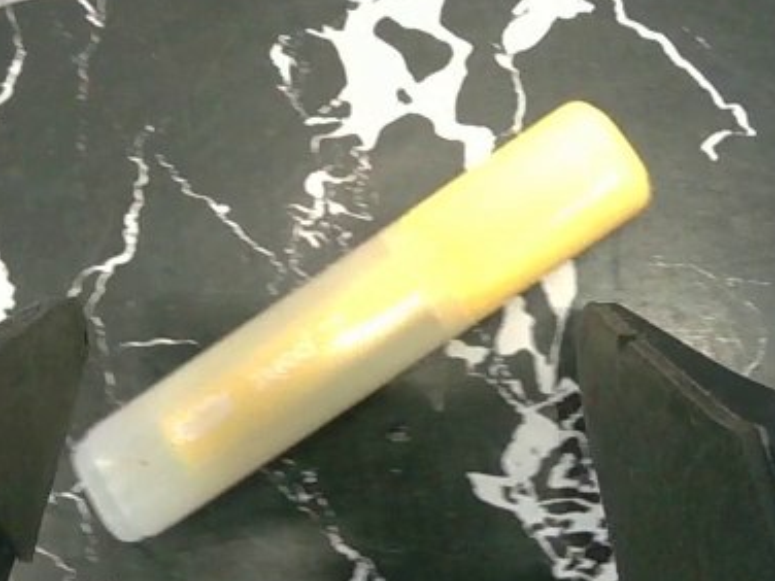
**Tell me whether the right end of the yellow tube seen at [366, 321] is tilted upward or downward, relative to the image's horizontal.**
Upward.

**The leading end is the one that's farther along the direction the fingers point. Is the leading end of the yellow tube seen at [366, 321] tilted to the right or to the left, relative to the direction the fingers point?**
To the right.

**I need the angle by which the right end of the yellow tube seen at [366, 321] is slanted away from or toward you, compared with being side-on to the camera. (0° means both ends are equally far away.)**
6 degrees toward me.

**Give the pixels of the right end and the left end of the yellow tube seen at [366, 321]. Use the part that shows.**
[627, 141] and [94, 509]

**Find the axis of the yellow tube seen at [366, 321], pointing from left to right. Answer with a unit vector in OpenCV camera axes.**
x=0.82, y=-0.57, z=-0.05

